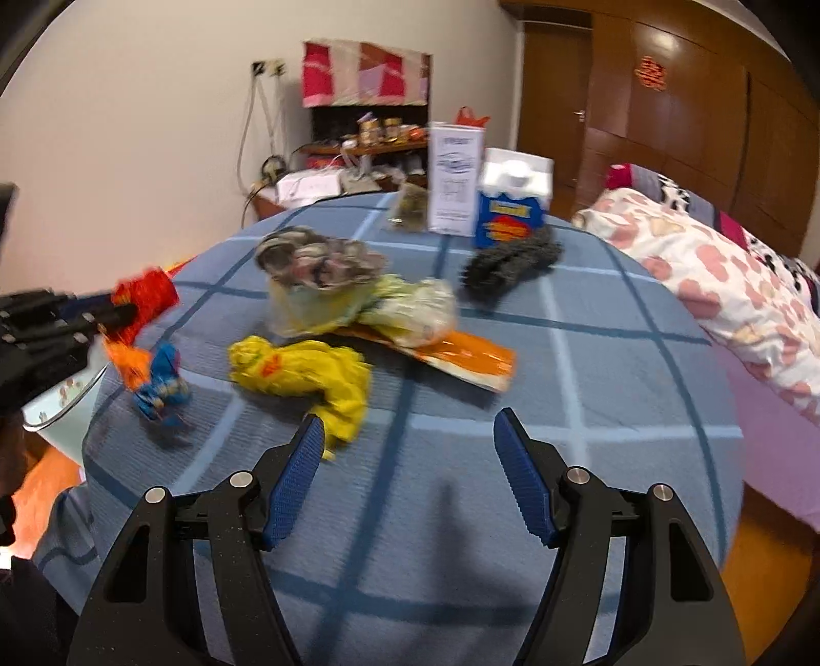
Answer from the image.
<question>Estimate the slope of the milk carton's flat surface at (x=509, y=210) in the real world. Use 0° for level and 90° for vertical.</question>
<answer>90 degrees.</answer>
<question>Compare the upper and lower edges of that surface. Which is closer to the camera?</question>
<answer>The upper edge.</answer>
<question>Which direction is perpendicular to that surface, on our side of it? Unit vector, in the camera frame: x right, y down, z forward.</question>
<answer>x=-0.29, y=0.62, z=-0.73</answer>
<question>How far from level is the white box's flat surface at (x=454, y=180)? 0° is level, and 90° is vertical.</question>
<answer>88 degrees.</answer>
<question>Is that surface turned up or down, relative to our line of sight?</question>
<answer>Down.</answer>
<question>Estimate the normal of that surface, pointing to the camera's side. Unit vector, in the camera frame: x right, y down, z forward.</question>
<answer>x=-0.25, y=0.65, z=-0.72</answer>
